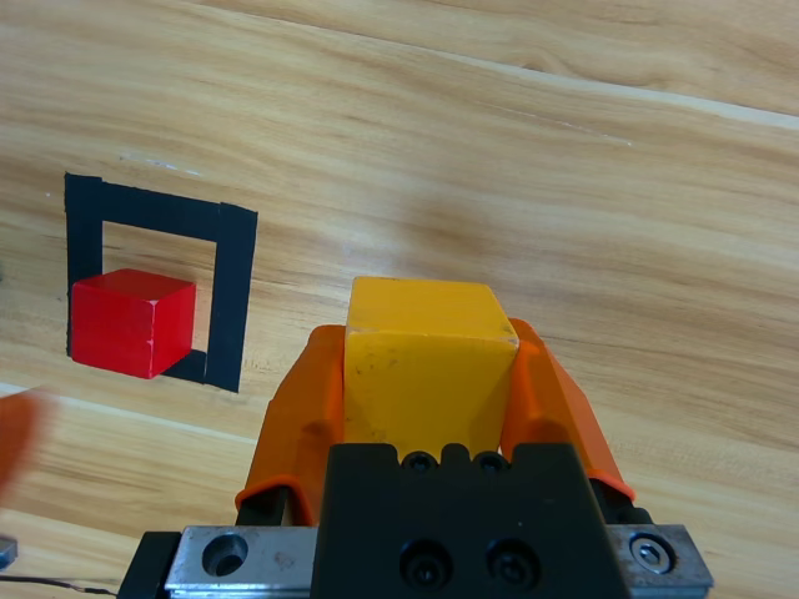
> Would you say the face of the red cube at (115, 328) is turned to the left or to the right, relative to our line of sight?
To the left.
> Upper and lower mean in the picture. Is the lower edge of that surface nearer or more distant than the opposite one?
More distant.
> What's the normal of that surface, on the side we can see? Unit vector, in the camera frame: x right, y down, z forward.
(-0.09, 0.26, -0.96)
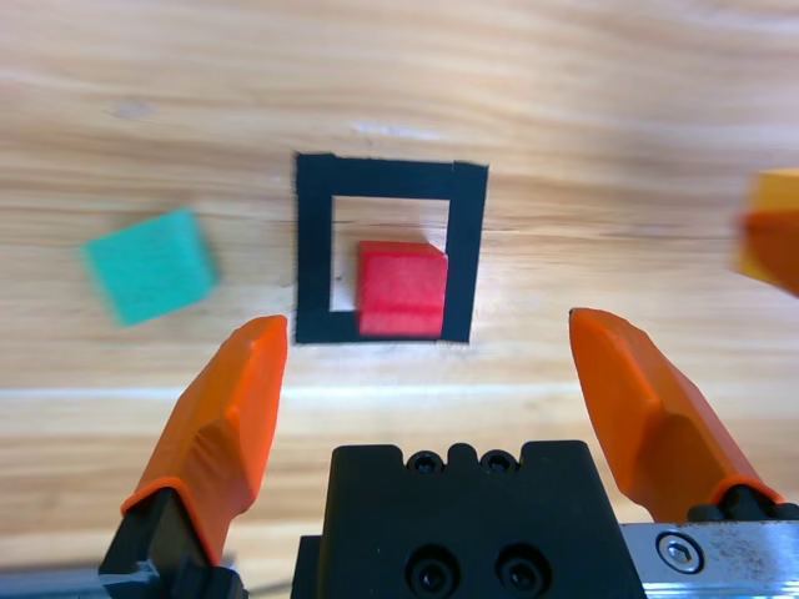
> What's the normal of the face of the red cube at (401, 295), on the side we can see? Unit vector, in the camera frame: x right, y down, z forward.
(0.17, 0.29, -0.94)
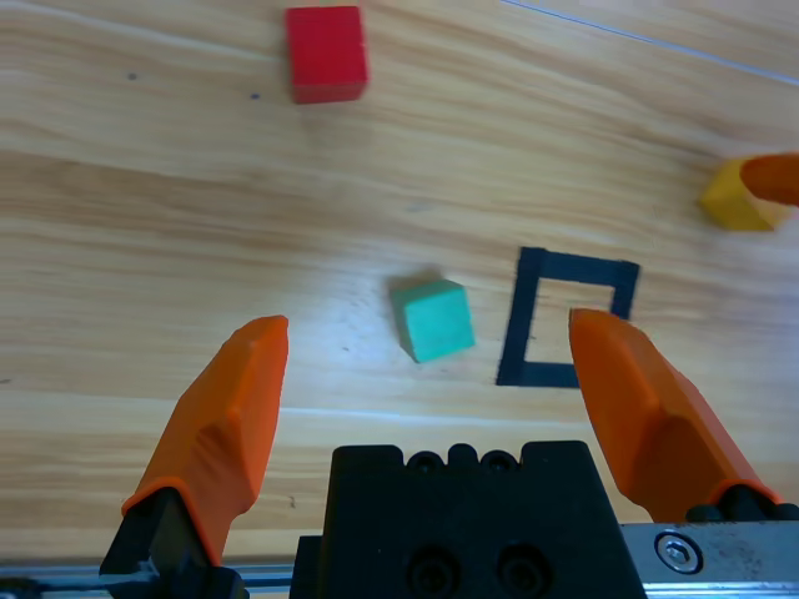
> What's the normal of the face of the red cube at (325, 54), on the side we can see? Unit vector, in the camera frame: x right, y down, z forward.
(0.21, 0.18, -0.96)
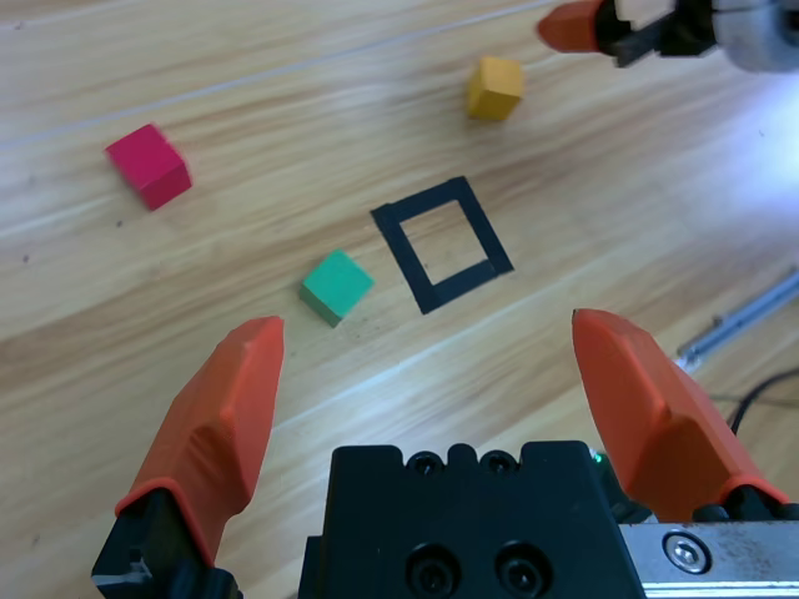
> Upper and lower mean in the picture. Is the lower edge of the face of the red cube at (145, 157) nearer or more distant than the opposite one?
Nearer.
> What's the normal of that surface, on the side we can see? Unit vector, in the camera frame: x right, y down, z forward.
(0.26, -0.23, -0.94)
